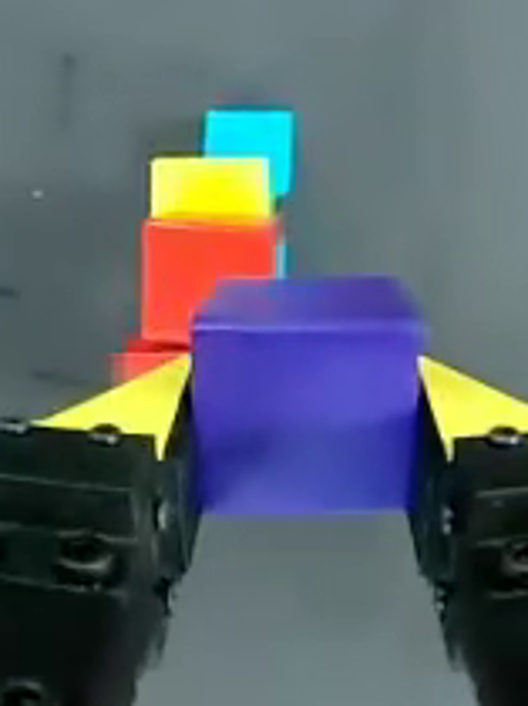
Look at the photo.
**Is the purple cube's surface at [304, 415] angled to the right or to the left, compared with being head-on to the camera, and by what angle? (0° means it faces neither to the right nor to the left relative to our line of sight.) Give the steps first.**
Normal (right, down, forward): (-0.06, 0.30, -0.95)
Result: 0°

